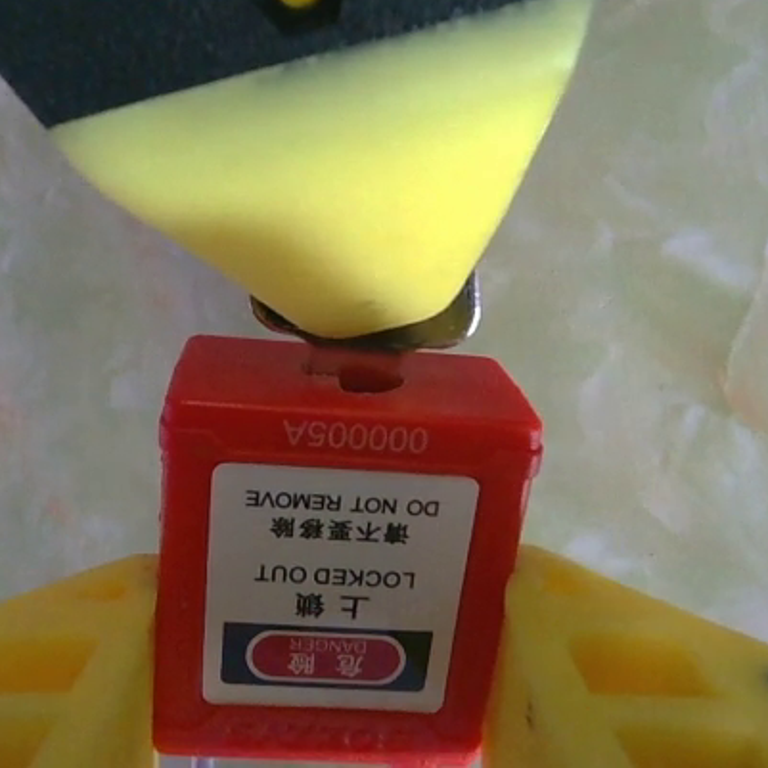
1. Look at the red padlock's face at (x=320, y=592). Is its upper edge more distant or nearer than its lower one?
nearer
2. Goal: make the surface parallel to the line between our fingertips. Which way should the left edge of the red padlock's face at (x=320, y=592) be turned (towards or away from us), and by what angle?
turn it away from us by 2 degrees
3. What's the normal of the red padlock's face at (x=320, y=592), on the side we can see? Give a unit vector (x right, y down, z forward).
[0.10, 0.42, -0.90]
